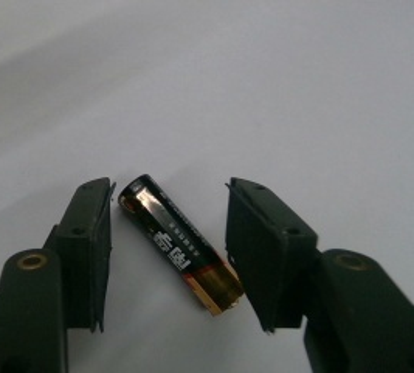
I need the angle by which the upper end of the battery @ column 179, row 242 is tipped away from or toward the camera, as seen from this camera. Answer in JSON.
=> {"direction": "away", "degrees": 2}
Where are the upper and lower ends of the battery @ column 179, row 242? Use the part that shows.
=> column 128, row 184 and column 234, row 304
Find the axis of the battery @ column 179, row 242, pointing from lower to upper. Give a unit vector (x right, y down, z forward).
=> x=-0.68, y=-0.73, z=0.09
